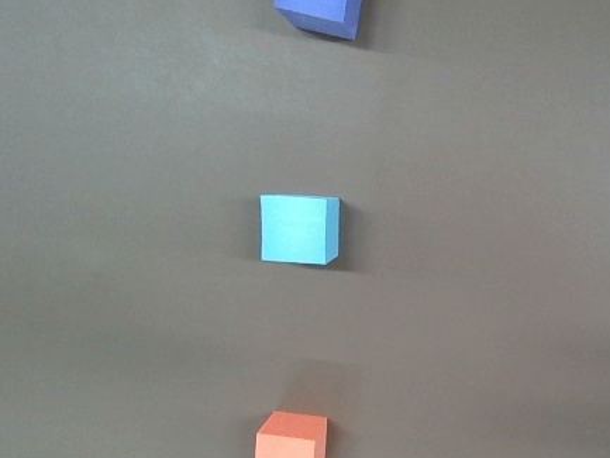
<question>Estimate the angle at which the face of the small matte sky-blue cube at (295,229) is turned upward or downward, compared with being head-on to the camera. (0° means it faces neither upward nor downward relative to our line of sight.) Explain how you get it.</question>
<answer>Normal (right, down, forward): [-0.27, 0.07, -0.96]
Result: 5 deg down</answer>
